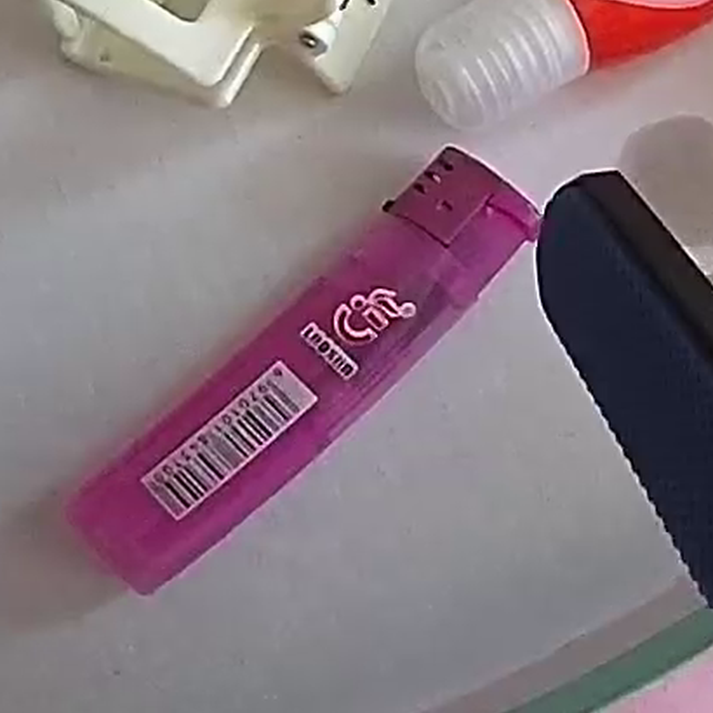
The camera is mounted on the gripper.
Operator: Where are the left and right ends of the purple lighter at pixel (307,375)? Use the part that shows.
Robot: (101,560) and (497,172)
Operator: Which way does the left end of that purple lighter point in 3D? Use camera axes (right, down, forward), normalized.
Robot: x=-0.69, y=0.72, z=-0.09
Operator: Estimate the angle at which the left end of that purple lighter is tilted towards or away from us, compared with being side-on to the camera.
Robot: 3° towards us
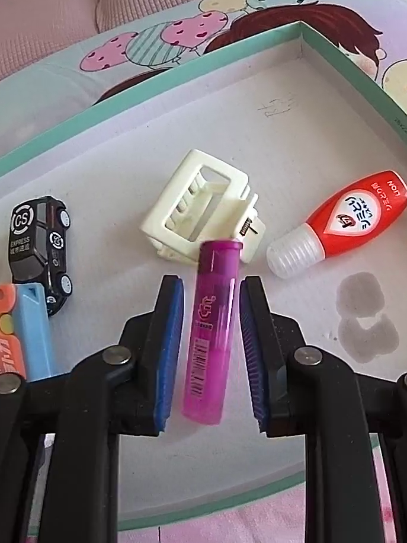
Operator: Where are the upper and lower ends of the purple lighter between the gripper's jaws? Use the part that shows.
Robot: (220,238) and (201,423)
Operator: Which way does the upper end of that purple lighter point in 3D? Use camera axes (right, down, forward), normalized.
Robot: x=0.10, y=-0.99, z=-0.05
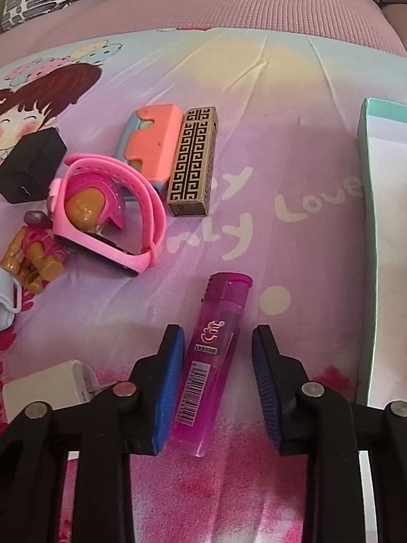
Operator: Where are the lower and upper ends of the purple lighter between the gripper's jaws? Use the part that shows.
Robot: (186,453) and (231,270)
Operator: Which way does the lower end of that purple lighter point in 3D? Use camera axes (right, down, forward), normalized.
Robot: x=-0.25, y=0.89, z=-0.39
